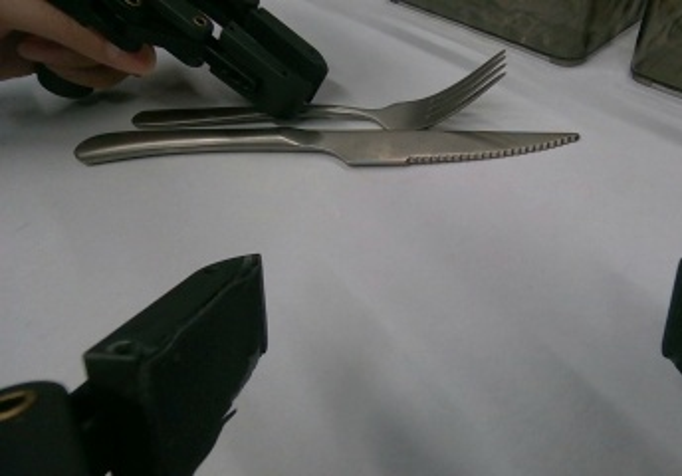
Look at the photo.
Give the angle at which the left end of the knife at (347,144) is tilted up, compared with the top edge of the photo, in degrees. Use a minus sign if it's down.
1
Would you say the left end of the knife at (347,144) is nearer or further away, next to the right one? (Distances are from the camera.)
Further away
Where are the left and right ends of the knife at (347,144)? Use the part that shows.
(73,139) and (577,149)
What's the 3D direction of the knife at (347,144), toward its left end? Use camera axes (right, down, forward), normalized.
(-0.94, -0.06, 0.34)
